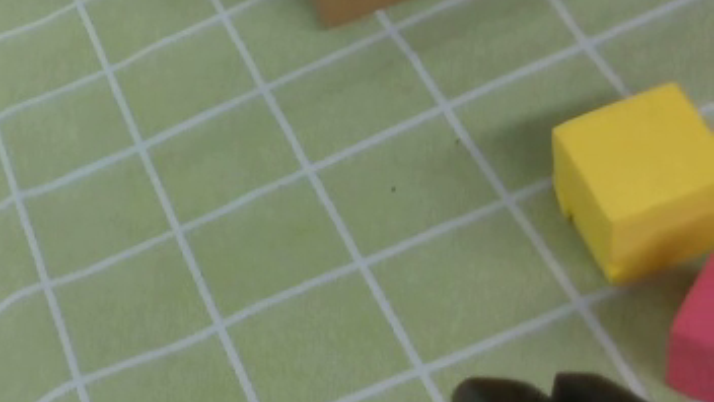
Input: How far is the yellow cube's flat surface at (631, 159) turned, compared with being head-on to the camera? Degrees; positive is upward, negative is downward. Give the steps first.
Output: Normal (right, down, forward): (-0.14, -0.51, -0.85)
Result: 32
